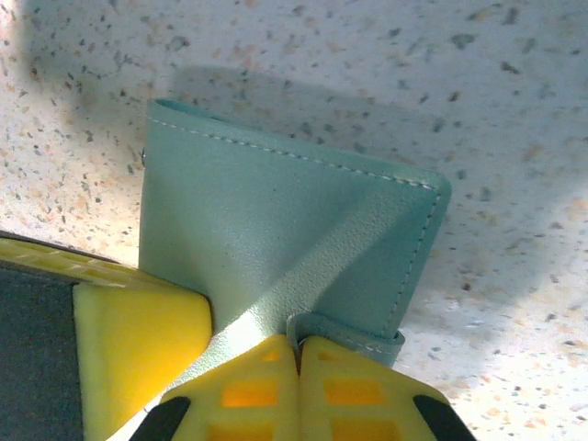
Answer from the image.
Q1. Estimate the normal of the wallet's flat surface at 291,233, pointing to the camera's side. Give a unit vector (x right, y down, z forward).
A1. [-0.28, 0.24, -0.93]

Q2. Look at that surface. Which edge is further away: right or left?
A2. the left edge

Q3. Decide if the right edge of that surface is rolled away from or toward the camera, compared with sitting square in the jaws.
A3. toward the camera

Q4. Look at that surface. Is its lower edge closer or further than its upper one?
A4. further

